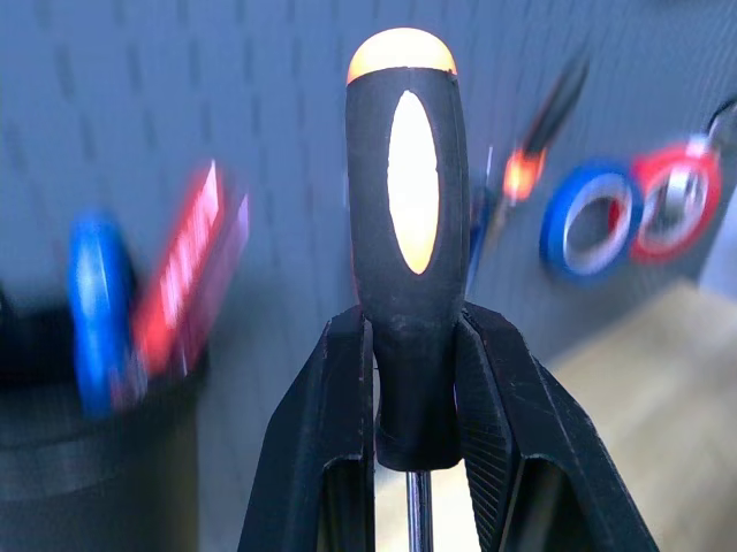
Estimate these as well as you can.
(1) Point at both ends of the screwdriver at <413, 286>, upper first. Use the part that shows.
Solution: <406, 28> and <418, 551>
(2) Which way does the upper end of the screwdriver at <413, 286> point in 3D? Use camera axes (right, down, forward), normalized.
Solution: [-0.03, -0.99, -0.11]
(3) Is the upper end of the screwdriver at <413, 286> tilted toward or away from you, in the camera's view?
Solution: Toward me.
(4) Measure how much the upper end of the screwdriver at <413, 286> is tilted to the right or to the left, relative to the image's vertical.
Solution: To the left by 1°.
